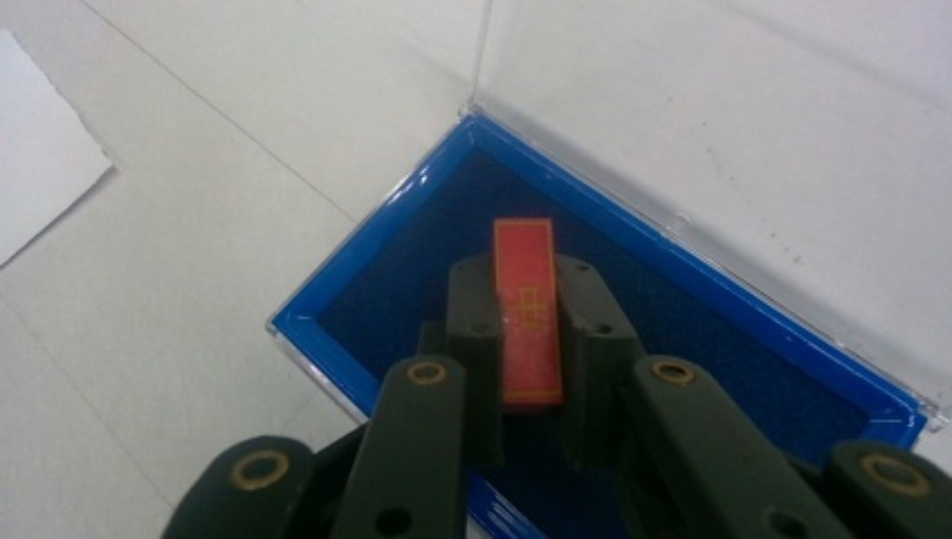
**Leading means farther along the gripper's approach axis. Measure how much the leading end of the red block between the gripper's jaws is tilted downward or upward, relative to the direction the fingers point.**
52 degrees up.

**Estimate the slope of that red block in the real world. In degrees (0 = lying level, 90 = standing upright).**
1 degree.

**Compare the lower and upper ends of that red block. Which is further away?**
Upper.

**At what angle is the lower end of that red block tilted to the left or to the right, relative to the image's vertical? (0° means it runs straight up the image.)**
4 degrees right.

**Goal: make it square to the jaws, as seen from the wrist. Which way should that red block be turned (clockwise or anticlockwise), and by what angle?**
Turn it 2 degrees clockwise.

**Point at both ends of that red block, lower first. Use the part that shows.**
(534, 407) and (522, 217)

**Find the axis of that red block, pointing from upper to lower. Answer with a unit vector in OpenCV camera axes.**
[0.02, 0.94, -0.35]

